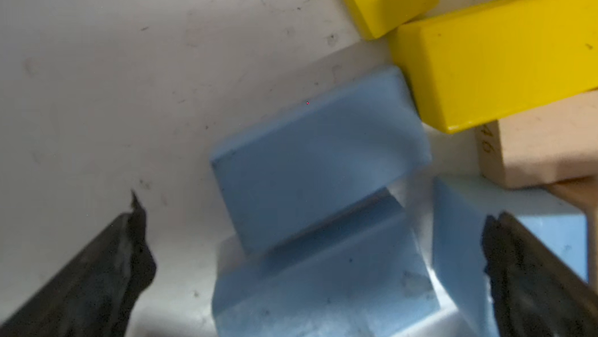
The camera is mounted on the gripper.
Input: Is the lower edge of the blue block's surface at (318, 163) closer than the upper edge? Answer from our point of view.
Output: no
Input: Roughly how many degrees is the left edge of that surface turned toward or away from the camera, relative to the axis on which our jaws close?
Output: toward by 7 degrees
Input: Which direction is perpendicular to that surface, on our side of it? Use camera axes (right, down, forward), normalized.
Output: (0.09, 0.33, -0.94)
